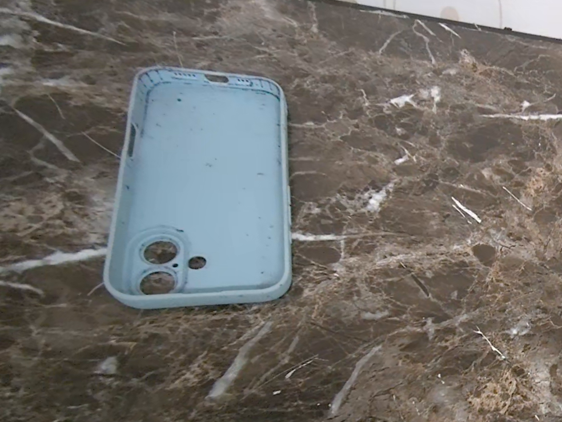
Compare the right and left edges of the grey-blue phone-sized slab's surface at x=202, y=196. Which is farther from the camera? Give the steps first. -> Normal (right, down, forward): [-0.18, -0.59, -0.79]
Result: the left edge
